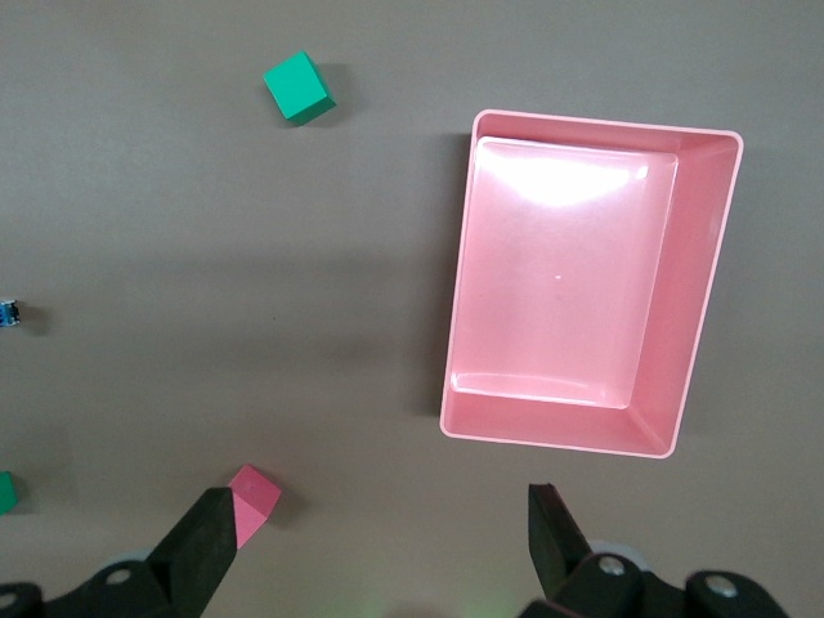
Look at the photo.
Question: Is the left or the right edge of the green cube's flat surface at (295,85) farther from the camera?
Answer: left

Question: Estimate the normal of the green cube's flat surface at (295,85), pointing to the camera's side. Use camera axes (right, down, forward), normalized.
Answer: [-0.08, 0.22, -0.97]

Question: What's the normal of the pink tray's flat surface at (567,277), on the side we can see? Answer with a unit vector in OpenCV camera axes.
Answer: [-0.07, 0.23, -0.97]

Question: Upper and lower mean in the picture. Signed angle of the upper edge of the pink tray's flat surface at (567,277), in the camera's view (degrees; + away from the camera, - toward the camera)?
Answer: -10

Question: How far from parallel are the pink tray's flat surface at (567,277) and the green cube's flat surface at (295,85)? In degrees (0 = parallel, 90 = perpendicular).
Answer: 1°

